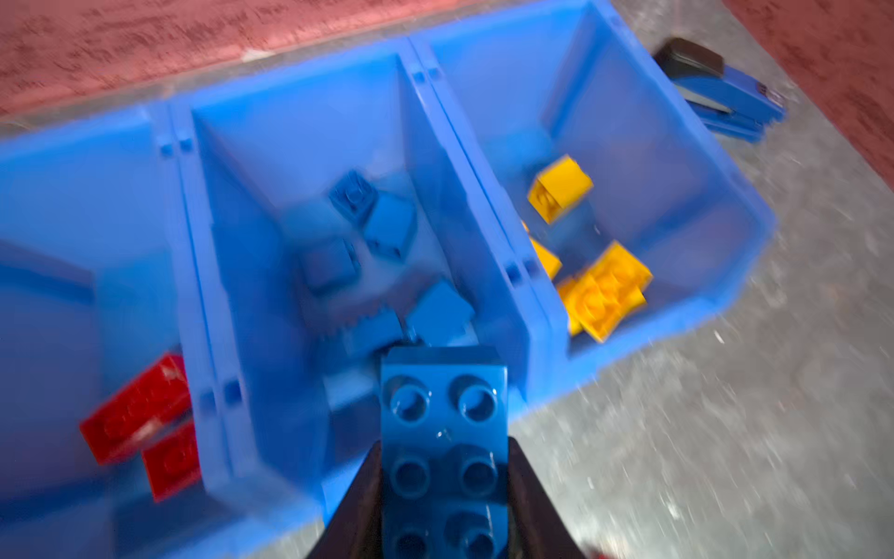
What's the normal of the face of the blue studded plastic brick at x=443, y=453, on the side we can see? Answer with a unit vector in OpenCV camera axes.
x=0.01, y=-0.02, z=-1.00
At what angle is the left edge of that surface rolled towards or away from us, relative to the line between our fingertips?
0 degrees
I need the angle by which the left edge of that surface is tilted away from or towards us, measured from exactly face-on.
0 degrees
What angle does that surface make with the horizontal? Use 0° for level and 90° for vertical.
17 degrees
